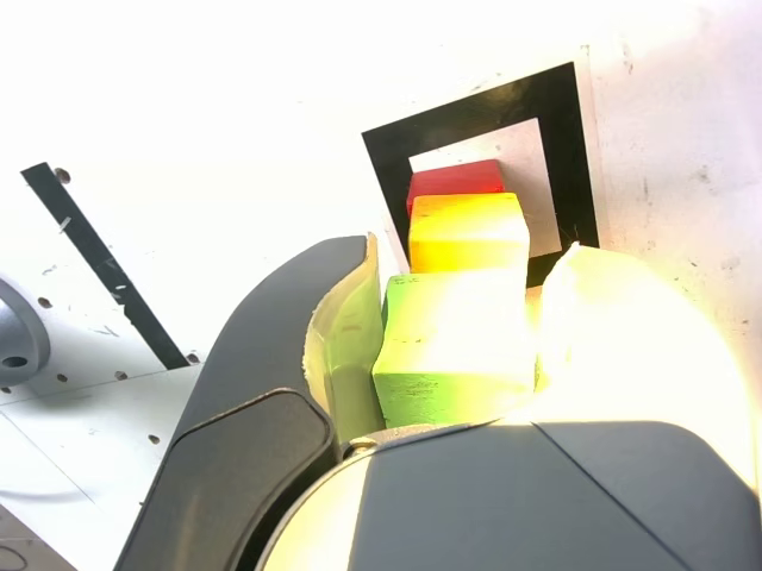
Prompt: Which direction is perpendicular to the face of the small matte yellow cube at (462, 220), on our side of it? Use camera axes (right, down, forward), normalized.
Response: x=-0.08, y=-0.83, z=-0.55

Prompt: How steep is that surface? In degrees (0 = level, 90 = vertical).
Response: 87 degrees.

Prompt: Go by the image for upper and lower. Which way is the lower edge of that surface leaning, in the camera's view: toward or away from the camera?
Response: Toward.

